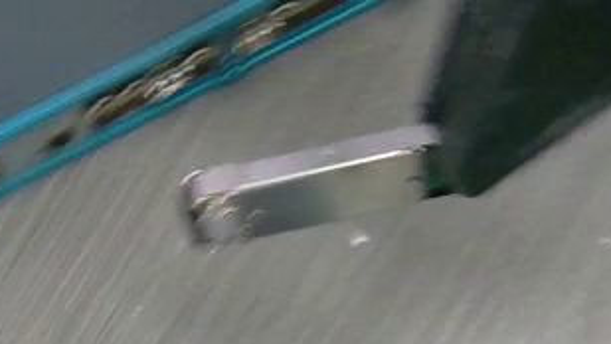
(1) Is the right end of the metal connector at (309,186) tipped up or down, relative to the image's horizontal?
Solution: Up.
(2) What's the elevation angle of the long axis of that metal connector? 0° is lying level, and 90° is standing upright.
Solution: 3°.
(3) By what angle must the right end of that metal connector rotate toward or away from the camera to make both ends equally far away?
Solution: Turn it 2° toward the camera.
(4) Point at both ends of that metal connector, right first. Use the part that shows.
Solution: (441,155) and (185,216)
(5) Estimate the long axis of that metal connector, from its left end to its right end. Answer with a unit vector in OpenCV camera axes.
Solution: (0.98, -0.21, 0.02)
